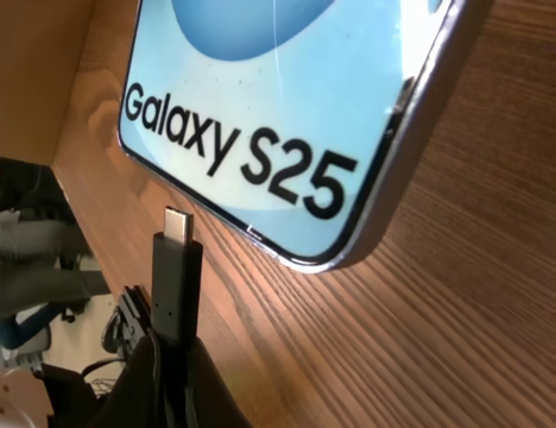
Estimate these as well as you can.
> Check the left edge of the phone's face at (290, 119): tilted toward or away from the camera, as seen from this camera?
Away from the camera
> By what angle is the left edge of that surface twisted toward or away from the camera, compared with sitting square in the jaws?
52 deg away from the camera
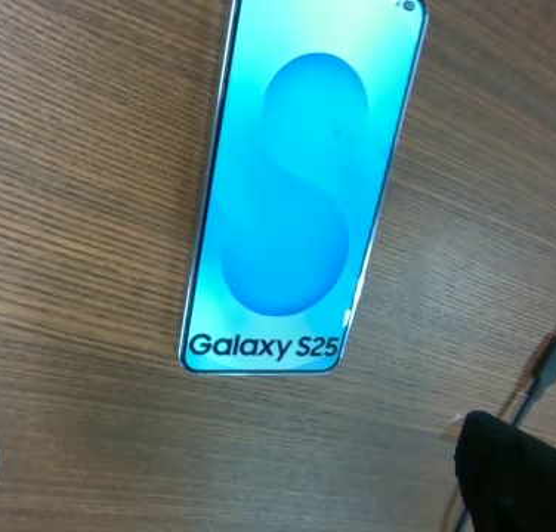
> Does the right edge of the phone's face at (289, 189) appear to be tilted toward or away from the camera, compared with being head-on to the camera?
Away from the camera
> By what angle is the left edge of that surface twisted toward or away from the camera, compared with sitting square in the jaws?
17 deg toward the camera
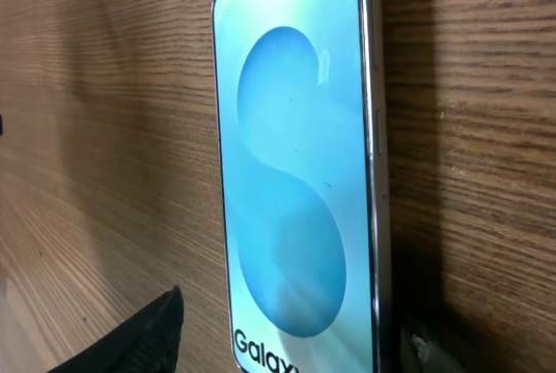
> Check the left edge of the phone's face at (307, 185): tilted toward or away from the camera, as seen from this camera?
Away from the camera
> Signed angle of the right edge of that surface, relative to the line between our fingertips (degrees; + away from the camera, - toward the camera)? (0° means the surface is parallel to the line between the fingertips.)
-42
